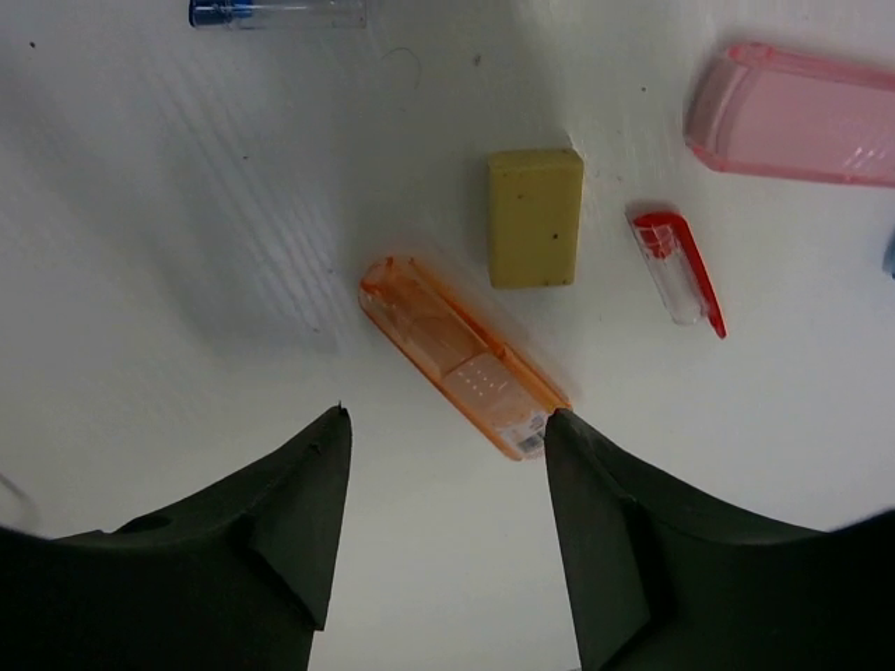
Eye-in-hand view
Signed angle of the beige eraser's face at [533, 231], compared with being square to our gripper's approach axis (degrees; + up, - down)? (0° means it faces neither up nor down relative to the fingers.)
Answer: 15
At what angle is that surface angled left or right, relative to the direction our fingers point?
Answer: 1 degree right
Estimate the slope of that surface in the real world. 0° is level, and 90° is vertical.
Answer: 2 degrees
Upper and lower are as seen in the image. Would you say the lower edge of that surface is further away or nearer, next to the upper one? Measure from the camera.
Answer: further away
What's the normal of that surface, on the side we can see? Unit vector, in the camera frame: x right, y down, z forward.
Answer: [0.01, 0.55, -0.83]
